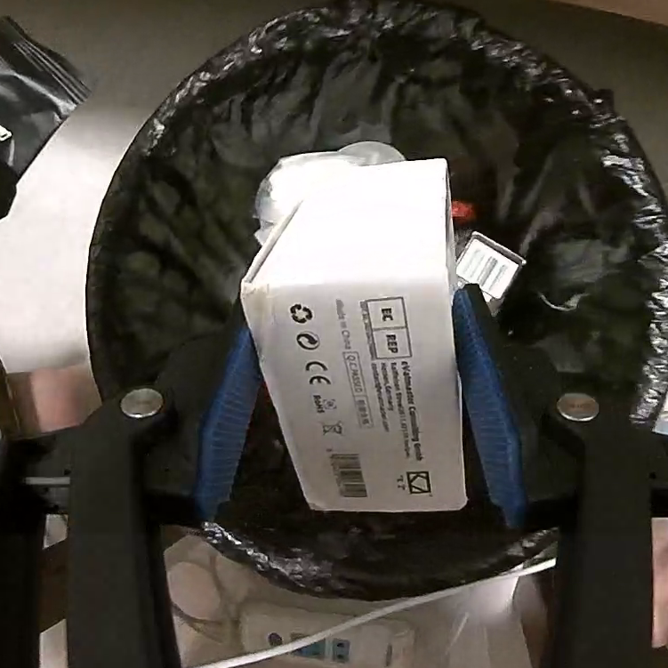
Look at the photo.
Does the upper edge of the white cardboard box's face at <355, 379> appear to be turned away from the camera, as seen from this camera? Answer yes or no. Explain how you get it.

Normal (right, down, forward): [-0.16, 0.45, -0.88]
Result: no

